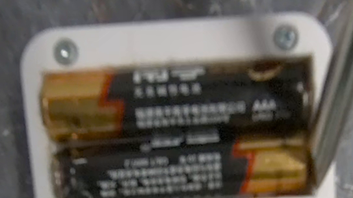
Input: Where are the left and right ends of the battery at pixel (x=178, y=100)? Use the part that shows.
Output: (x=41, y=109) and (x=311, y=92)
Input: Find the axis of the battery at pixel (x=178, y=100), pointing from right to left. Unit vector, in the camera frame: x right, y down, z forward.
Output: (-1.00, 0.07, 0.02)
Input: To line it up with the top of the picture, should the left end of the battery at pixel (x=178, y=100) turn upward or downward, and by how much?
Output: Turn it upward by 4 degrees
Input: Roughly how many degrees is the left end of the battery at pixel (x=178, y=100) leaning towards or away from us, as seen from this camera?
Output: Away from us by 1 degree
